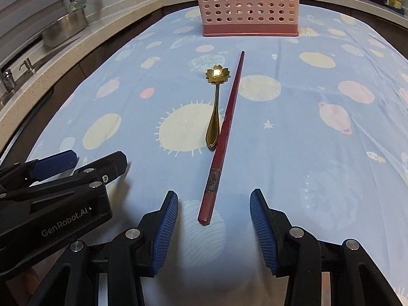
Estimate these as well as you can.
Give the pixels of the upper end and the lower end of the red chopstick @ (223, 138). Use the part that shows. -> (243, 51) and (202, 224)
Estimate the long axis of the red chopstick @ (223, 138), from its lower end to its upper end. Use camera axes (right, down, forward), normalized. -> x=0.24, y=-0.79, z=0.56
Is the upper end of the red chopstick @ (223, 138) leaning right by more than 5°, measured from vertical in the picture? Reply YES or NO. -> YES
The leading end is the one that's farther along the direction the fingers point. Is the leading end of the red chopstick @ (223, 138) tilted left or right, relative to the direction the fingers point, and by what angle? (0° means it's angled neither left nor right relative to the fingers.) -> right by 15°
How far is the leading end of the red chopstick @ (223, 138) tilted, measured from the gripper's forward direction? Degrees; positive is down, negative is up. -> -38
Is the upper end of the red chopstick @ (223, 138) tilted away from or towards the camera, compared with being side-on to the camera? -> away
